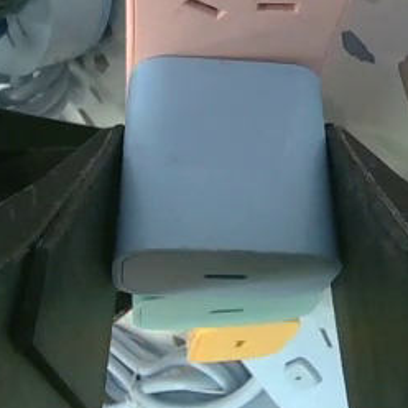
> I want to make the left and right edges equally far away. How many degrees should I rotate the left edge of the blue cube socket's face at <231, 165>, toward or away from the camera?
turn it 6 deg away from the camera
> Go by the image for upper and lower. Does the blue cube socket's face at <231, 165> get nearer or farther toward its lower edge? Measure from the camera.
nearer
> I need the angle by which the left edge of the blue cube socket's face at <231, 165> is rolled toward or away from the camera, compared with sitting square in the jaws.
6 deg toward the camera
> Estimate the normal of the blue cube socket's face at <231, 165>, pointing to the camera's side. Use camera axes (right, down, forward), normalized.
(0.06, -0.32, -0.95)
